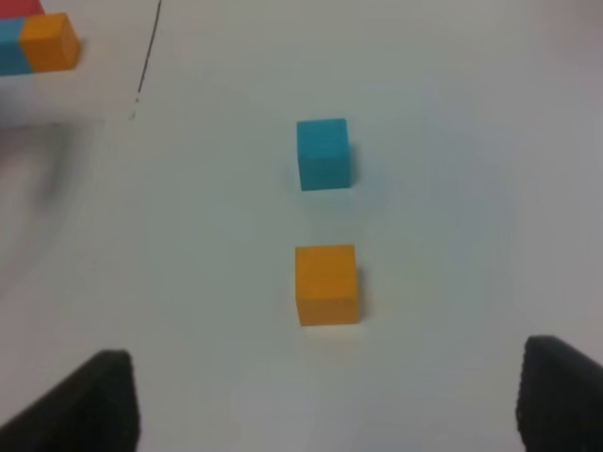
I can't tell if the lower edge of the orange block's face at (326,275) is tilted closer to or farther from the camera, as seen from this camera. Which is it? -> closer to the camera
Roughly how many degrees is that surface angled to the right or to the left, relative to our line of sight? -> 2° to the left
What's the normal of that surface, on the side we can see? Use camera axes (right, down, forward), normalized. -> x=-0.07, y=-0.57, z=-0.82
